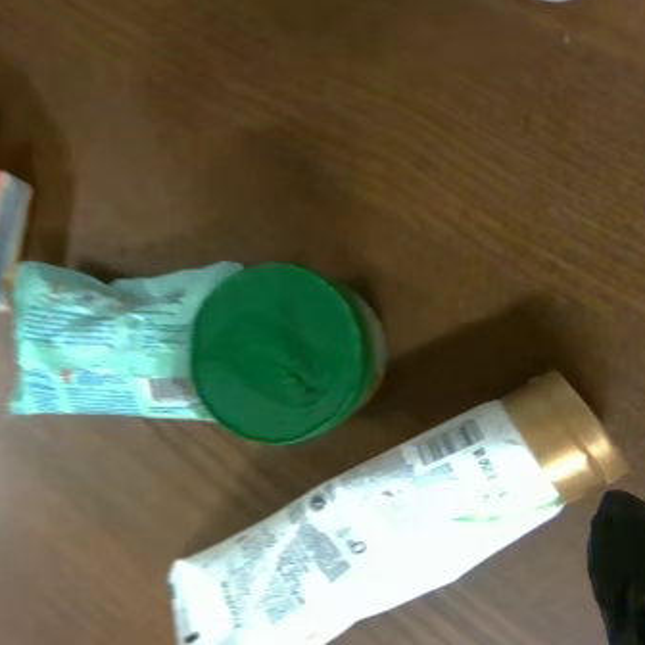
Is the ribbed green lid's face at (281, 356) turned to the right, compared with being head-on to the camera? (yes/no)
no
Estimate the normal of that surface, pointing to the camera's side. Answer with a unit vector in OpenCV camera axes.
(-0.20, -0.02, -0.98)
